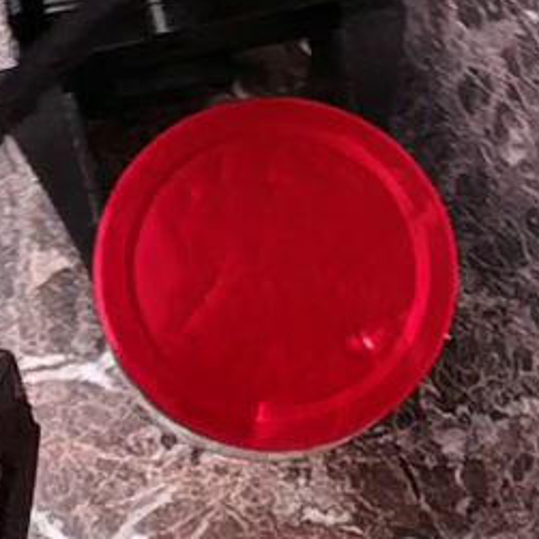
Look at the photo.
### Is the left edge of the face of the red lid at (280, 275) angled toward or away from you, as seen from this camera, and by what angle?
5° toward

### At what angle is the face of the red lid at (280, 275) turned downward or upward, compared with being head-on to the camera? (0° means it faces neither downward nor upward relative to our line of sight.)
5° up

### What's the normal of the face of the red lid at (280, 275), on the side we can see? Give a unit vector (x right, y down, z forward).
(0.07, -0.09, -0.99)

